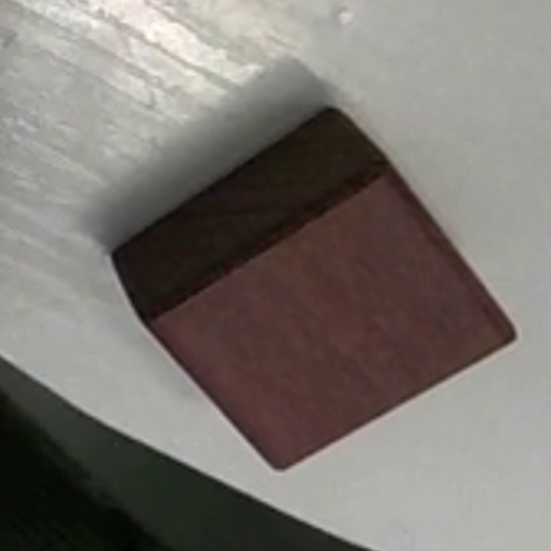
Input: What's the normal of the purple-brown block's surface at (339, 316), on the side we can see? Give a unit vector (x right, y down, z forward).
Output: x=0.30, y=0.55, z=-0.78
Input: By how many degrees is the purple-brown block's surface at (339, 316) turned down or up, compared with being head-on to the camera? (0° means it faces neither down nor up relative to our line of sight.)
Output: 37 degrees down
